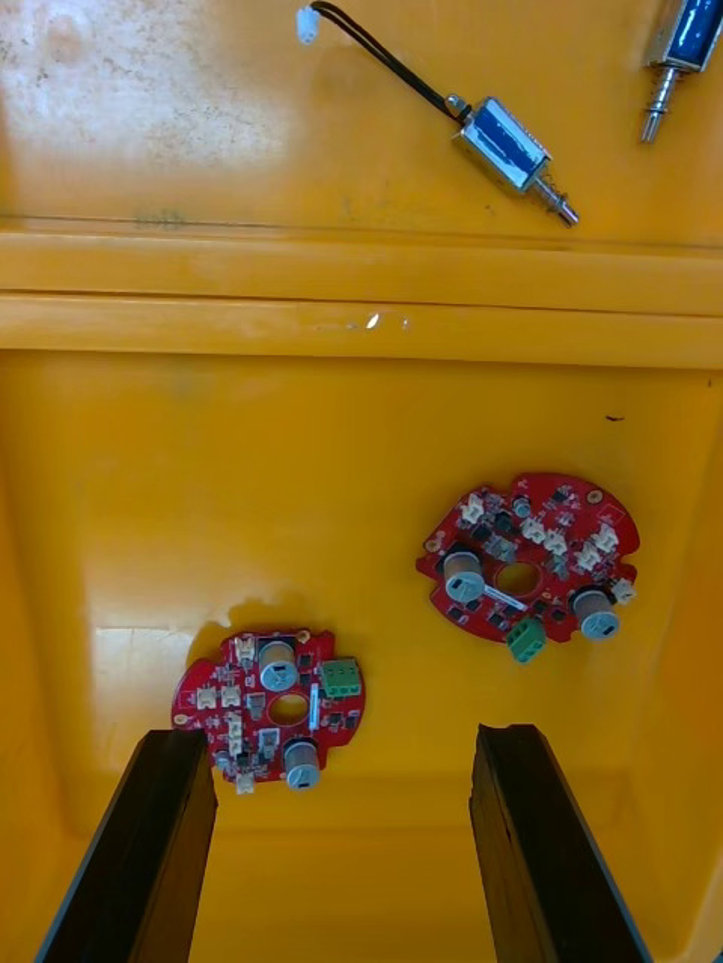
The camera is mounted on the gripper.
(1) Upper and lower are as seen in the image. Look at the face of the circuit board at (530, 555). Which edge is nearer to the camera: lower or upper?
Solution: Upper.
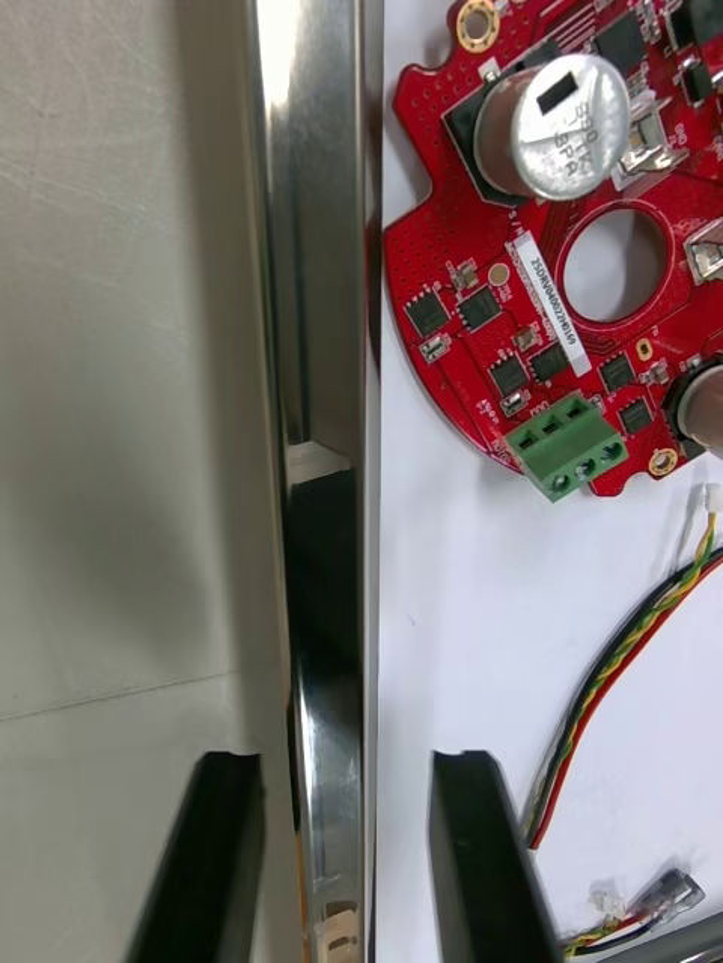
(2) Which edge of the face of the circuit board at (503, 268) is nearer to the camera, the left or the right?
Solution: Left.
